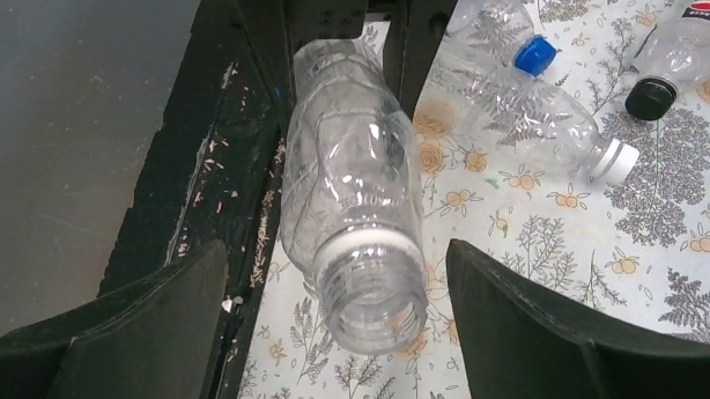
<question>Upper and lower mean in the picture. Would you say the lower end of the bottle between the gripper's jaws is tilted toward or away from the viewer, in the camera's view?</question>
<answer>toward the viewer</answer>
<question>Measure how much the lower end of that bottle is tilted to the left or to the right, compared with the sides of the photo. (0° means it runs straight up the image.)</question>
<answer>7° to the right</answer>
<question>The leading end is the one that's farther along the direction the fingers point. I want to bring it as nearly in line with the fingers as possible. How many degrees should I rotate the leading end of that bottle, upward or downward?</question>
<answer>0°</answer>
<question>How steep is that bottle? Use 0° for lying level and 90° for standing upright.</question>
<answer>15°</answer>
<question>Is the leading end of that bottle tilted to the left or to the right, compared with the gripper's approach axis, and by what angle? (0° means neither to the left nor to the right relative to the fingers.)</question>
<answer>5° to the left</answer>
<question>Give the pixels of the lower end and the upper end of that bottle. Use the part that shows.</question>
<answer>(374, 355) and (333, 37)</answer>
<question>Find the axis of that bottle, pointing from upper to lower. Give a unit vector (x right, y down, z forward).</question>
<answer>(0.10, 0.77, -0.63)</answer>
